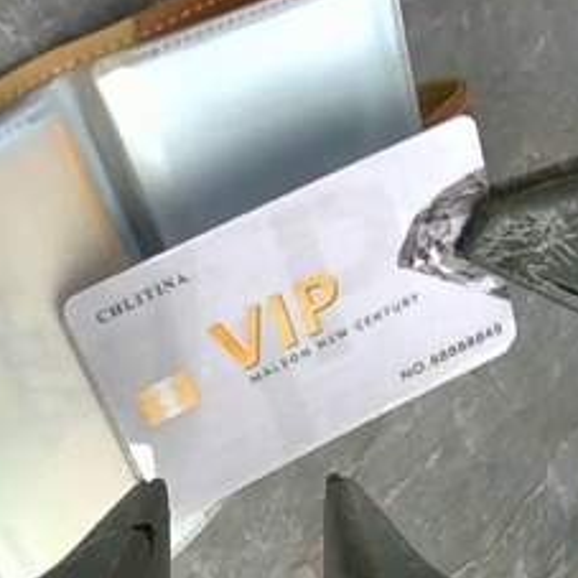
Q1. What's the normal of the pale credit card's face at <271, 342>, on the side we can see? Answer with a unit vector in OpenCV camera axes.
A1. x=0.37, y=0.32, z=-0.87

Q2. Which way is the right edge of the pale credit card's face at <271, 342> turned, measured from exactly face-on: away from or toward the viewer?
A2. Away from the viewer.

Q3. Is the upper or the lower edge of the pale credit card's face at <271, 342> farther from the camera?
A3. The lower edge.

